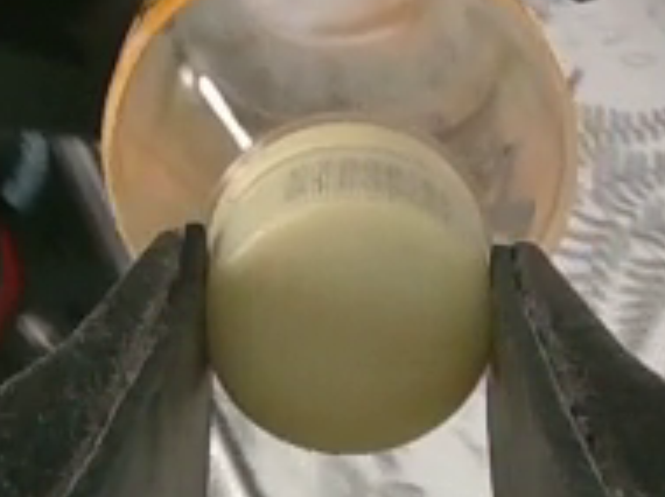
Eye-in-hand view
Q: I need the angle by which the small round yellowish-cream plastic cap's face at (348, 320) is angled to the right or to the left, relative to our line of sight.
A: 3 degrees right
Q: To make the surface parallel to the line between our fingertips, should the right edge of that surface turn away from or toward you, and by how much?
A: turn it 4 degrees toward me
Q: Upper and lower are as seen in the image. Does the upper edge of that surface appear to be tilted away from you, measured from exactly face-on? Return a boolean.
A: false
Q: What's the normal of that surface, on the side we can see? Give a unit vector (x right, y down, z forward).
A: [0.04, 0.32, -0.95]
